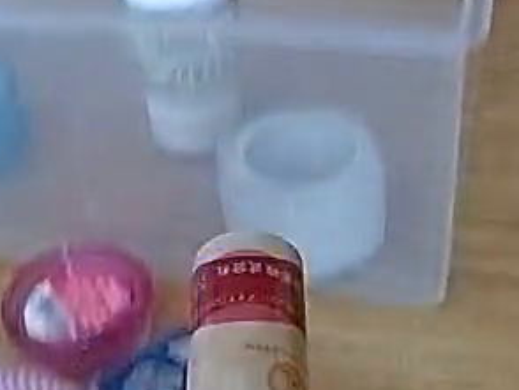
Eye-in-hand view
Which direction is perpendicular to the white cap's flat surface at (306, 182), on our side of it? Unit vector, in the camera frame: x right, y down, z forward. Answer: [-0.23, 0.65, -0.72]
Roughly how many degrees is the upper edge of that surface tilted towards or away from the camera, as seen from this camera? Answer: towards the camera by 41°
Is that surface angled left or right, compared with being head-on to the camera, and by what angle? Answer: left by 15°
